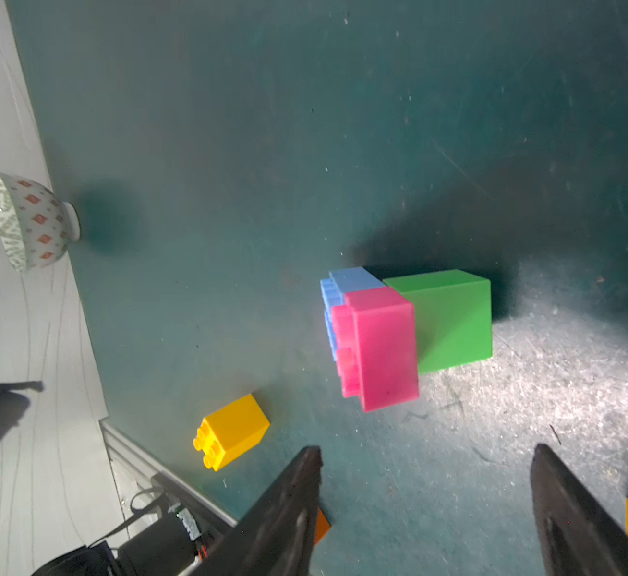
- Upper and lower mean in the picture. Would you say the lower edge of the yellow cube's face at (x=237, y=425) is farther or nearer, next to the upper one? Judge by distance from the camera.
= nearer
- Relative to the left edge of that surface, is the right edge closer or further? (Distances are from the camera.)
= further
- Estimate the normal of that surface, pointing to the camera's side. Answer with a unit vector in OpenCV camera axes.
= (0.32, -0.64, -0.70)
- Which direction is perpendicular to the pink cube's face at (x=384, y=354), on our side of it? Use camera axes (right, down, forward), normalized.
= (-0.02, 0.22, -0.97)
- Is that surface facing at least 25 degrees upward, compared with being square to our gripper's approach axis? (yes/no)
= no
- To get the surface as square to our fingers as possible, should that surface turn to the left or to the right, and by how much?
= turn it left by 17 degrees
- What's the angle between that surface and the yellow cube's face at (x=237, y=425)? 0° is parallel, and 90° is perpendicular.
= 58 degrees
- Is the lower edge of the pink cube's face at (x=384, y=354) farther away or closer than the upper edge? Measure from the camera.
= farther away
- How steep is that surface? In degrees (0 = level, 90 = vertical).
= 47 degrees
